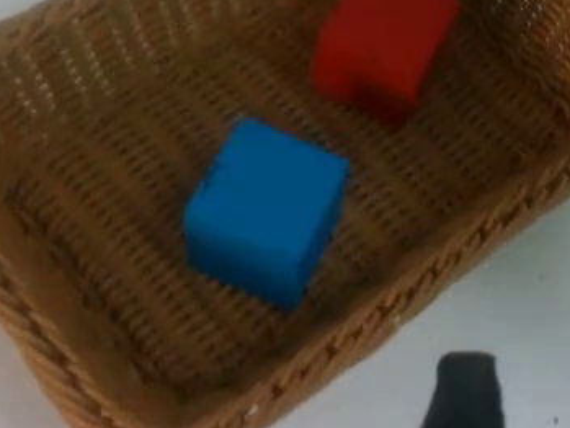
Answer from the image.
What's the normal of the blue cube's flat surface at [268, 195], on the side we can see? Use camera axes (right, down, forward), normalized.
(0.02, -0.44, -0.90)

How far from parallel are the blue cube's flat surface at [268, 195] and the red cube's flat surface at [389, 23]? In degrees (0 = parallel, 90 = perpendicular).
3°

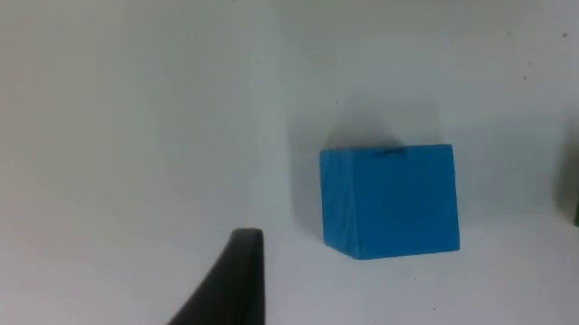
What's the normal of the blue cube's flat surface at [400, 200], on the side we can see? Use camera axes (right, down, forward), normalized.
(0.22, -0.01, -0.98)

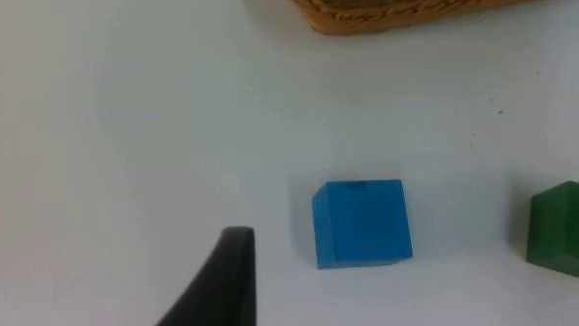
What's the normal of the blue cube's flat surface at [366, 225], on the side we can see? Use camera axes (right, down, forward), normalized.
(0.15, -0.27, -0.95)

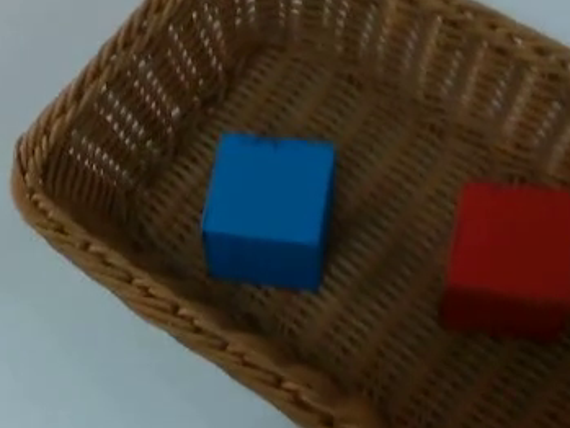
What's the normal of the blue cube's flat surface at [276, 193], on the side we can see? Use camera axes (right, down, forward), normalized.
(-0.05, -0.45, -0.89)

